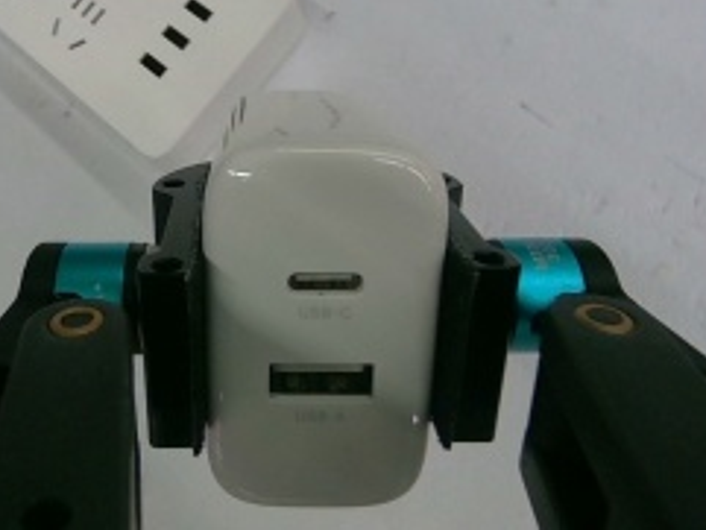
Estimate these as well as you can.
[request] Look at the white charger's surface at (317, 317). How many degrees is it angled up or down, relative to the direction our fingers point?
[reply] 2 deg up.
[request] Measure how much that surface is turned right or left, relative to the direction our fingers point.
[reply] 2 deg left.
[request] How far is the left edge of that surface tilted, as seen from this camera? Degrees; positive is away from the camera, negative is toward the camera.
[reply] -5
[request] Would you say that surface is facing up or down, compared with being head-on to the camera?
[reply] Down.
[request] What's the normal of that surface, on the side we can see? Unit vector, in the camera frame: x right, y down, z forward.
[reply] x=0.14, y=0.39, z=-0.91
